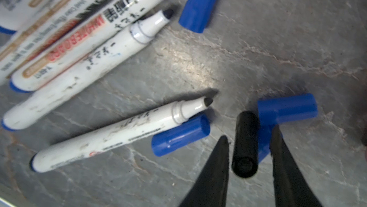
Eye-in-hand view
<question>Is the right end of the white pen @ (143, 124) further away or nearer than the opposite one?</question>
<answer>Nearer.</answer>
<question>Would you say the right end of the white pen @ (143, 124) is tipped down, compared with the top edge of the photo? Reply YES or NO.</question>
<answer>NO</answer>
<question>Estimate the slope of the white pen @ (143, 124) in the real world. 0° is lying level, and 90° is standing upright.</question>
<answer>2 degrees.</answer>
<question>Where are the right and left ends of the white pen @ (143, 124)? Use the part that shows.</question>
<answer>(212, 99) and (30, 166)</answer>
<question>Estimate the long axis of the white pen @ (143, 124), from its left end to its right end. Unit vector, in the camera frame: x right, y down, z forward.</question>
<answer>x=0.84, y=-0.26, z=-0.47</answer>
